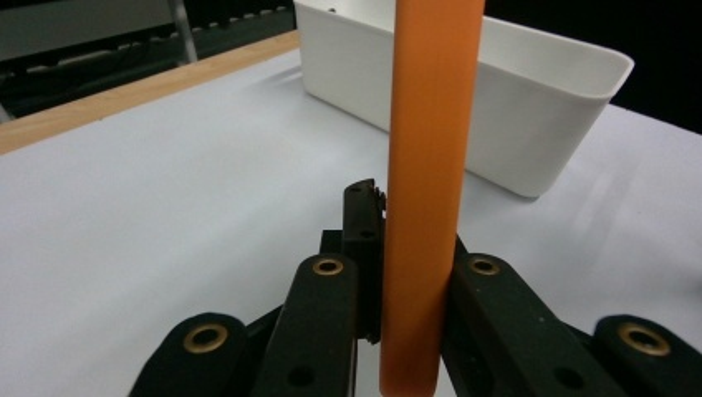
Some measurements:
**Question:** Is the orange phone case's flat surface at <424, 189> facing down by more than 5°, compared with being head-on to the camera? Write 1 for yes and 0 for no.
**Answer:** 1

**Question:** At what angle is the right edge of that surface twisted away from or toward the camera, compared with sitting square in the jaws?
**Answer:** 3° toward the camera

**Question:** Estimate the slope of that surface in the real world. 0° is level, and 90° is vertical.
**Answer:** 66°

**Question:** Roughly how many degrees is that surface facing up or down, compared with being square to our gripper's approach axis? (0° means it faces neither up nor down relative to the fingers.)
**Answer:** 2° down

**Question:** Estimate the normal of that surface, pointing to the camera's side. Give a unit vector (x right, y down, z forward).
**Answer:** [-0.06, 0.34, -0.94]

